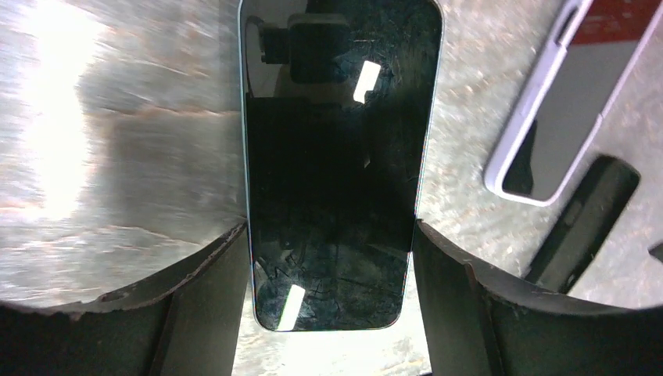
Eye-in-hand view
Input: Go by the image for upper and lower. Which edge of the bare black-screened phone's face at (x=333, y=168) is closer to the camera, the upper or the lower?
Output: the upper edge
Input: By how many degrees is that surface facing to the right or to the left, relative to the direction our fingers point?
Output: to the right by 6°
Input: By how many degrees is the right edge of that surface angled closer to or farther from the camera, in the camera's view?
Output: farther from the camera by 5°
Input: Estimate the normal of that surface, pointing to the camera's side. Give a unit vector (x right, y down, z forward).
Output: [0.08, 0.34, -0.94]
